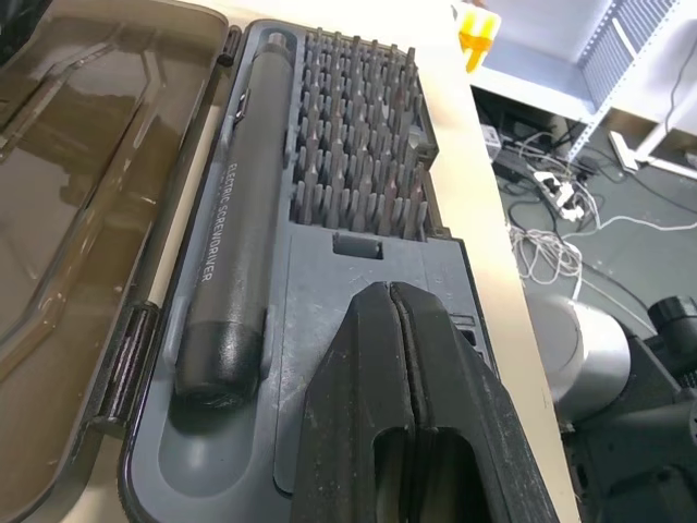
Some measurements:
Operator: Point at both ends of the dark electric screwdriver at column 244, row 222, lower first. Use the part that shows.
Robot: column 208, row 405 and column 282, row 34
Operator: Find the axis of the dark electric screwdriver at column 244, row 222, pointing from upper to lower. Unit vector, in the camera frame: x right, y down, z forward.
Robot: [0.01, 0.77, -0.64]
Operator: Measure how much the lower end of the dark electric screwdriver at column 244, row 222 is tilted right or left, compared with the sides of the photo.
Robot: Left by 11°.
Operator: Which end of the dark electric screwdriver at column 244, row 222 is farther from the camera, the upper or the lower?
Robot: Upper.
